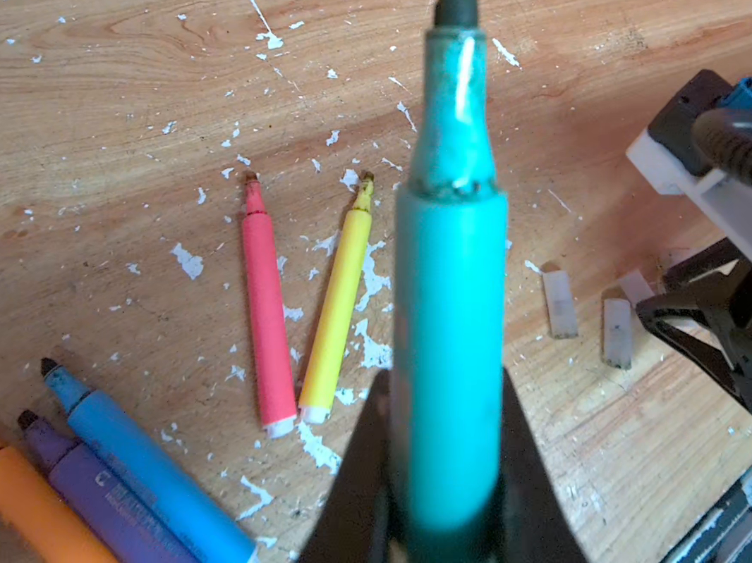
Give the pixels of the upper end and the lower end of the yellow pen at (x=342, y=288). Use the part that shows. (x=369, y=172) and (x=310, y=424)
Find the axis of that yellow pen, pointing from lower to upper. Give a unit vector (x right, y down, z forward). x=0.20, y=-0.96, z=0.22
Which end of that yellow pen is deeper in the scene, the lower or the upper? The upper end.
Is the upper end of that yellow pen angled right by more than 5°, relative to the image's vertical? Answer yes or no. Yes.
